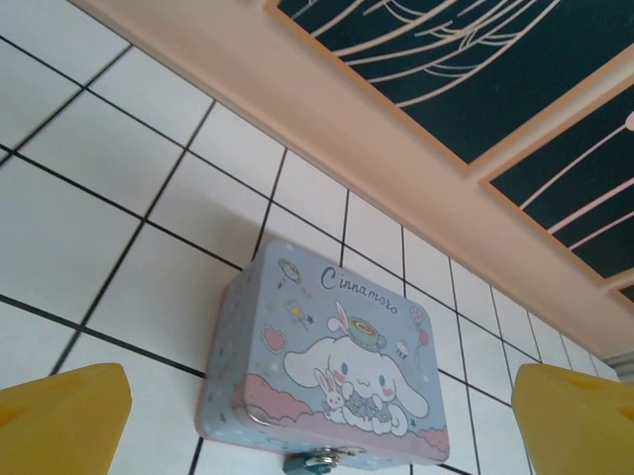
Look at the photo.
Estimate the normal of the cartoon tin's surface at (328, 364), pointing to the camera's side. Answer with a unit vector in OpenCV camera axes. x=0.59, y=-0.49, z=-0.64
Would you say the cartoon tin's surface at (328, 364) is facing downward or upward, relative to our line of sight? up
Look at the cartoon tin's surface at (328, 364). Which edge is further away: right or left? right
